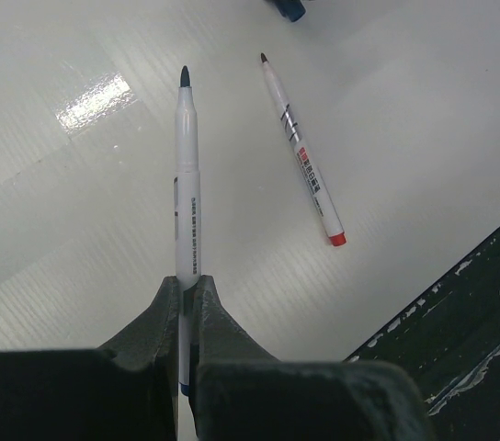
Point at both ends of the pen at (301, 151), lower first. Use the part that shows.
(340, 245) and (261, 53)
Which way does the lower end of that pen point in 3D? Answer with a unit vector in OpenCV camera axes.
x=0.38, y=0.93, z=0.02
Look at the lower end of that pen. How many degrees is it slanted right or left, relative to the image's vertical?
Right by 23 degrees
